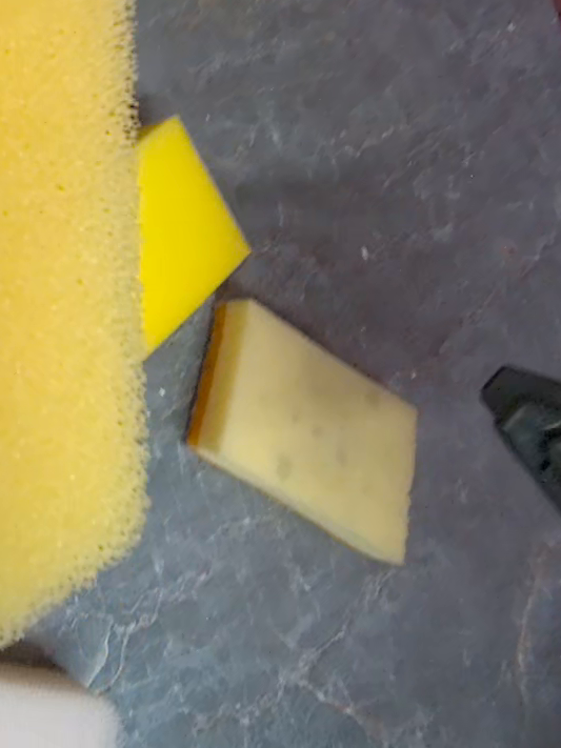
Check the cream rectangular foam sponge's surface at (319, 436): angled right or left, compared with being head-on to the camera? Right.
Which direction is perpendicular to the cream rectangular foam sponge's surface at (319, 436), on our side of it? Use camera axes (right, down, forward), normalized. [0.76, 0.00, -0.65]
